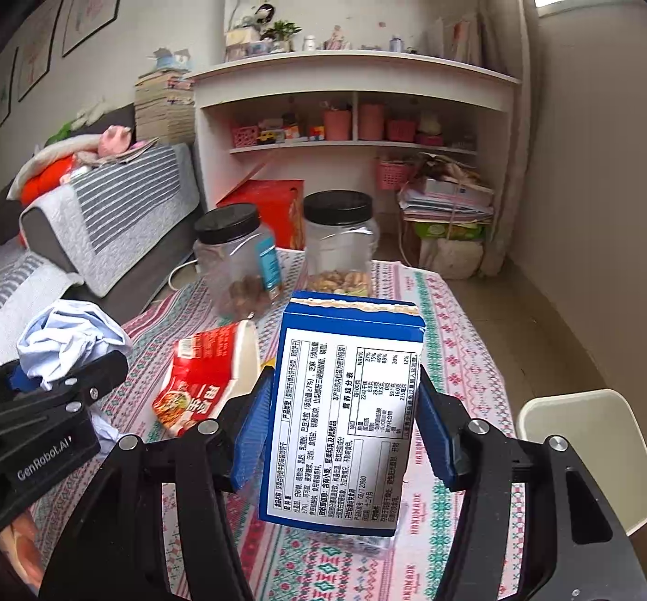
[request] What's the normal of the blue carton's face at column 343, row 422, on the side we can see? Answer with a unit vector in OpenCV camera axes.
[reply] [-0.09, -0.37, -0.92]
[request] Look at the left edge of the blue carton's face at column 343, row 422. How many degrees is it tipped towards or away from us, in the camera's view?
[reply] 2 degrees away.
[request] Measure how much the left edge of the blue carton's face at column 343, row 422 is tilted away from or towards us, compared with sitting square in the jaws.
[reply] 1 degree away.
